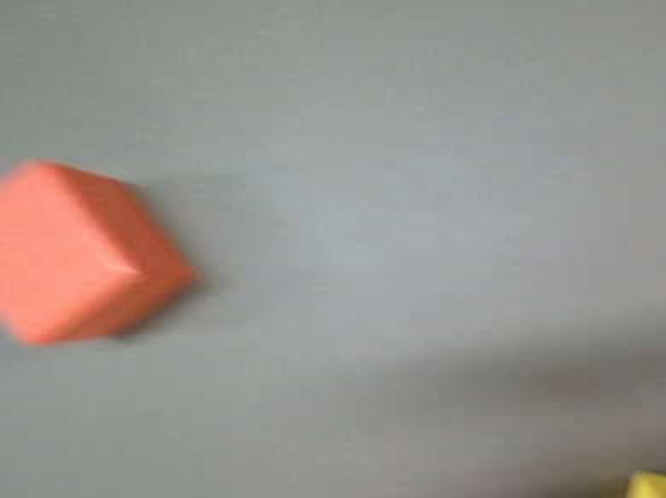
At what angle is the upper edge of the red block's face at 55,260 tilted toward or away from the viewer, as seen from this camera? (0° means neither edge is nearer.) Away by 1°.
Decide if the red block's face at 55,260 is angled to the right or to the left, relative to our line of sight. Left.
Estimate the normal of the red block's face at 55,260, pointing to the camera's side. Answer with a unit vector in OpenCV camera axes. x=-0.24, y=-0.05, z=-0.97
